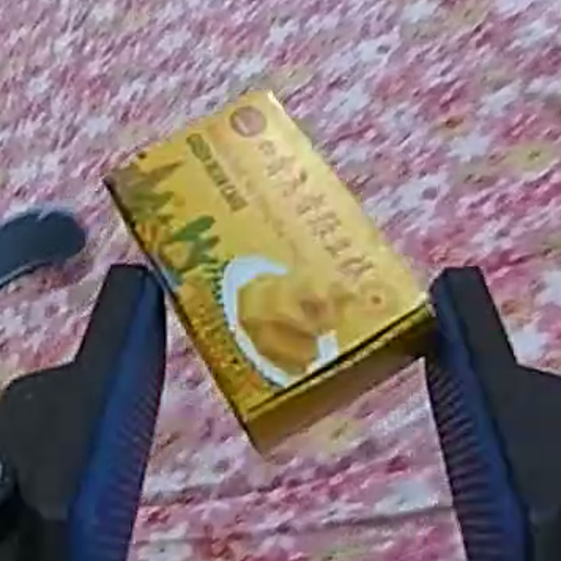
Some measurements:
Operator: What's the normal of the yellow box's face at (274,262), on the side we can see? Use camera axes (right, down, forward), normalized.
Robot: [-0.14, -0.41, -0.90]
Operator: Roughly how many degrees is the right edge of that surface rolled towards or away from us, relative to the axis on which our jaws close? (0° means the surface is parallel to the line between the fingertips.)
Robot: towards by 8°
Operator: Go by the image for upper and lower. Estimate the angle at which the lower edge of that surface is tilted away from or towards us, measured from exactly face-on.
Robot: towards by 26°
